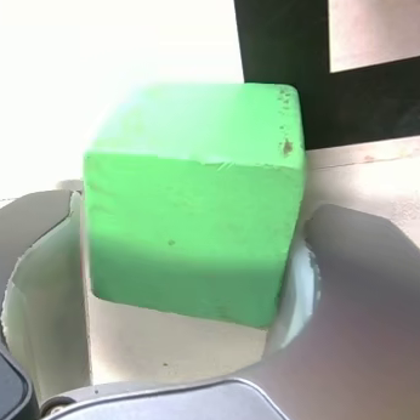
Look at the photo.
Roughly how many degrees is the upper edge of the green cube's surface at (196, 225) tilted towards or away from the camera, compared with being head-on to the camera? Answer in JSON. {"direction": "towards", "degrees": 29}
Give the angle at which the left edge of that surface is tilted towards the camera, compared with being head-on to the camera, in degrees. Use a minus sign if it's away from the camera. -7
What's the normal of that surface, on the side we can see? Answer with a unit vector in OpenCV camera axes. [-0.08, 0.46, -0.89]
